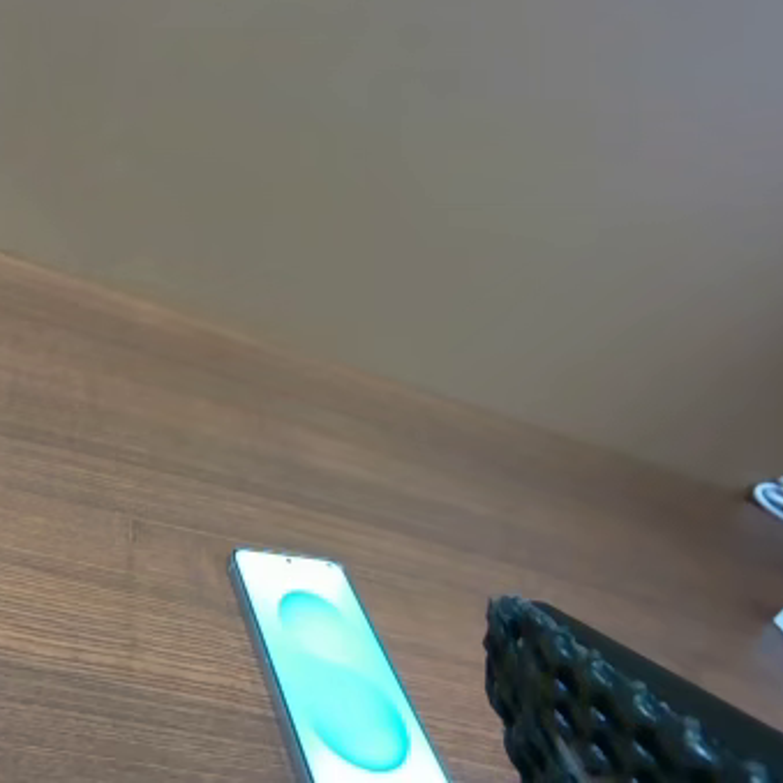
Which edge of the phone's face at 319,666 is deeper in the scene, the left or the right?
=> Right
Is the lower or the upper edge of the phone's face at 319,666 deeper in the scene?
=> Upper
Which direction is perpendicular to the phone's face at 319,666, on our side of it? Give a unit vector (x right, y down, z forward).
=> (0.47, -0.80, -0.37)
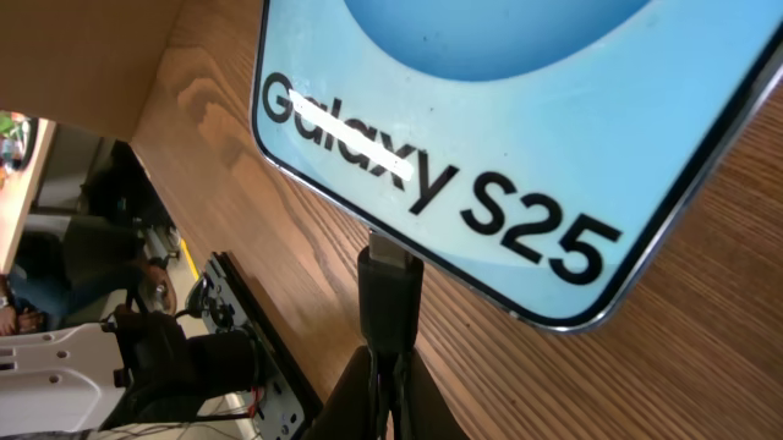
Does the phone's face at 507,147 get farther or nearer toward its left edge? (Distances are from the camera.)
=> Farther
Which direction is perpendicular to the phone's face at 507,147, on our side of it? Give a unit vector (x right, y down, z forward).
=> (-0.56, 0.18, -0.81)
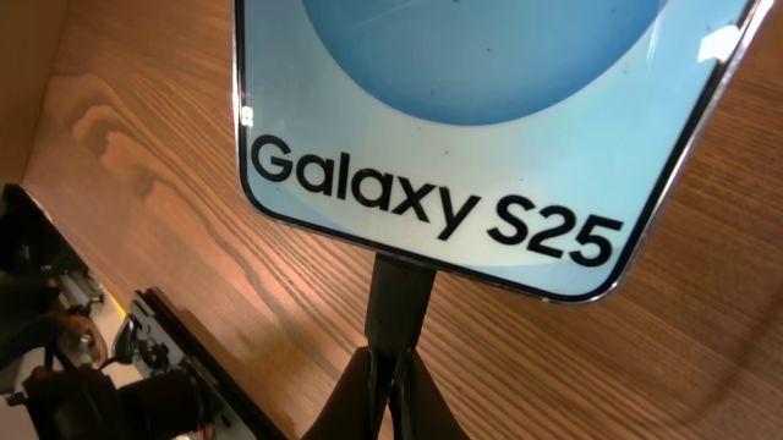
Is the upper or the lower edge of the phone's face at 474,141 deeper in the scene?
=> Lower
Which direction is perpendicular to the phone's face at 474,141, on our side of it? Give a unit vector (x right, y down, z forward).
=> (-0.28, 0.37, -0.89)
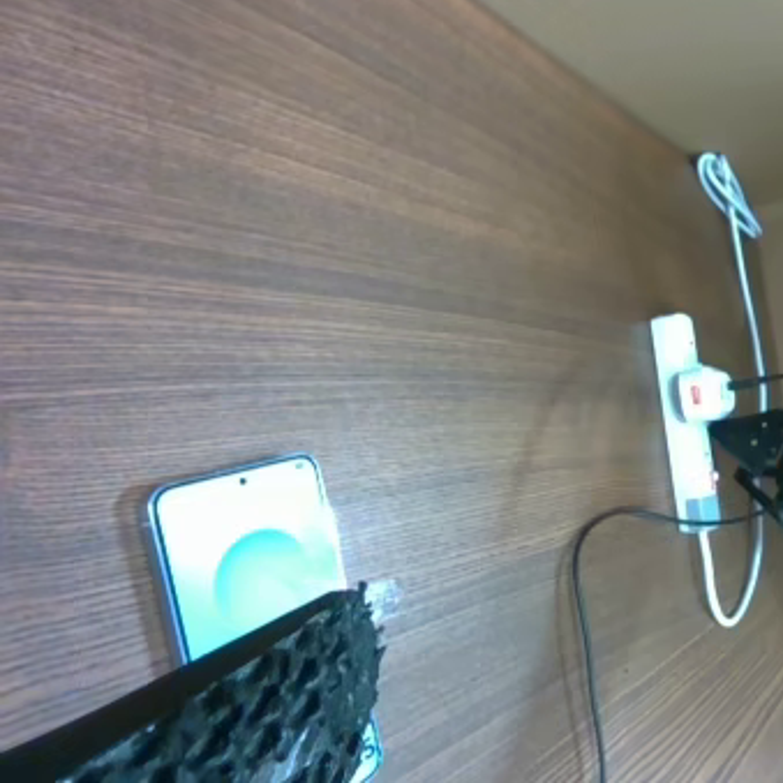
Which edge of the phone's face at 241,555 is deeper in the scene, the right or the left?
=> Right
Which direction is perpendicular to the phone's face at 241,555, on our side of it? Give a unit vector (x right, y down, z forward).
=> (0.69, -0.13, -0.71)
